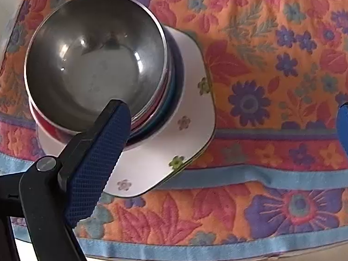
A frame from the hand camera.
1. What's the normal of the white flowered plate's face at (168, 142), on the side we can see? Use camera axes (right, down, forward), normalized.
x=-0.25, y=-0.31, z=-0.92
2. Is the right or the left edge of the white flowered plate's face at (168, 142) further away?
left
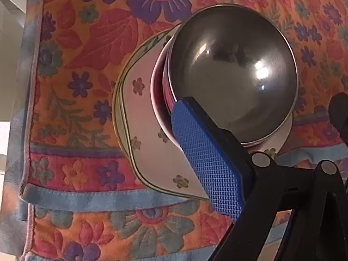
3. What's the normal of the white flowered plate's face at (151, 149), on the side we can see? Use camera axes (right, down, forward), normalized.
x=0.46, y=-0.30, z=-0.84
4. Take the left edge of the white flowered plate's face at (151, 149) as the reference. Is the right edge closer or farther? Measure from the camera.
farther
